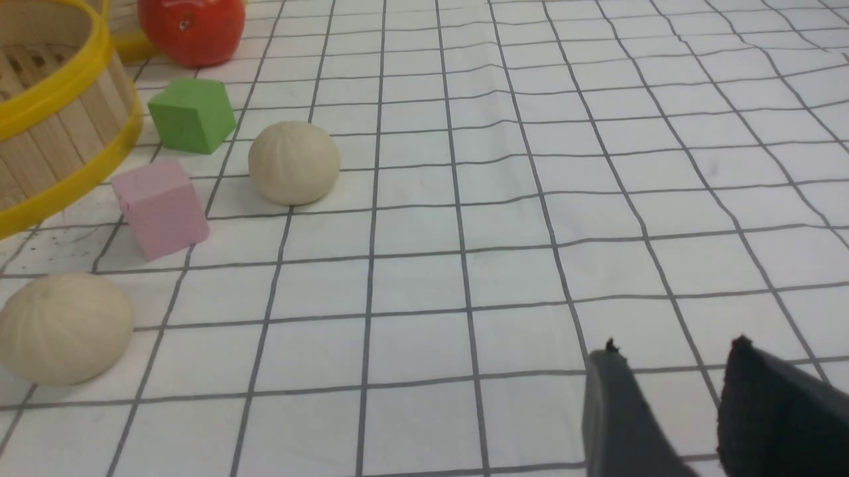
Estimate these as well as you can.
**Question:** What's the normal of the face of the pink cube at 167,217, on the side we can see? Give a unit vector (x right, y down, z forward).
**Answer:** x=0.54, y=0.53, z=-0.66

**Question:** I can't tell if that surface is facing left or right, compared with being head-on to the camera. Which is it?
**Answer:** right

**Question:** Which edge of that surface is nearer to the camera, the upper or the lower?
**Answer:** upper

